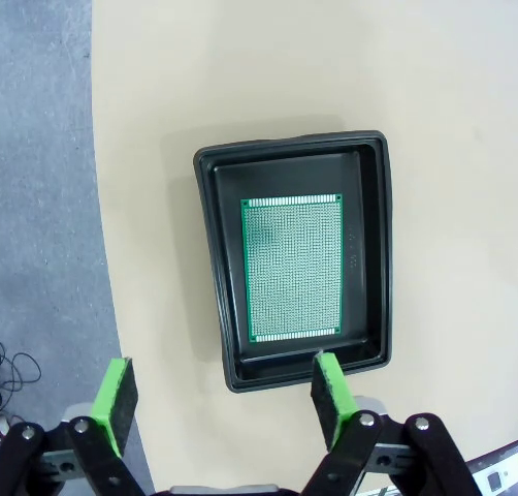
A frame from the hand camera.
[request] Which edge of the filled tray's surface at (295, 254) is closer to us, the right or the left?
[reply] left
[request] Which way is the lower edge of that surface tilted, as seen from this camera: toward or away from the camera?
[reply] away
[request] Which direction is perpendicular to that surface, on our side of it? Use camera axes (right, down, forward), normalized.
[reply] (0.11, 0.24, -0.96)
